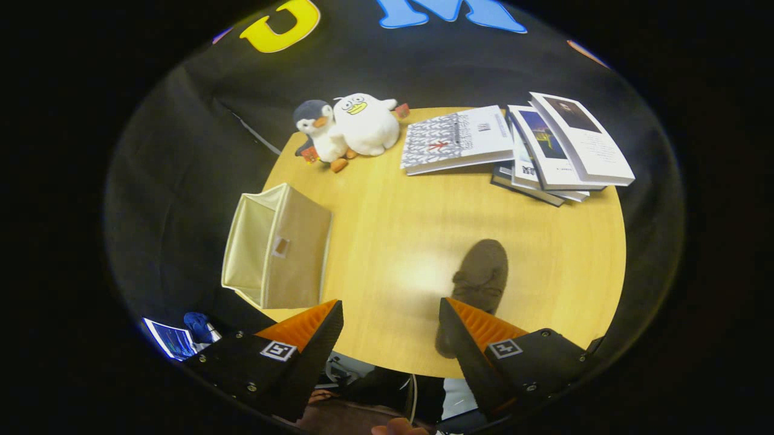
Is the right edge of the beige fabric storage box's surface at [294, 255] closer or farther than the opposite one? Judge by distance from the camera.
farther
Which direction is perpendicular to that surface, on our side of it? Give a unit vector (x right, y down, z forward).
(0.93, -0.01, -0.36)
